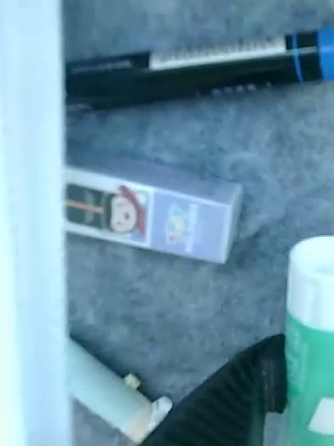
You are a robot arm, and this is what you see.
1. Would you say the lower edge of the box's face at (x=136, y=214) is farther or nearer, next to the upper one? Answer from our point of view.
farther
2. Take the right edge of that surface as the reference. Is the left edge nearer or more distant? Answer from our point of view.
more distant
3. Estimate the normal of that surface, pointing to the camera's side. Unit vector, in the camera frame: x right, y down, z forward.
(-0.31, 0.45, -0.84)
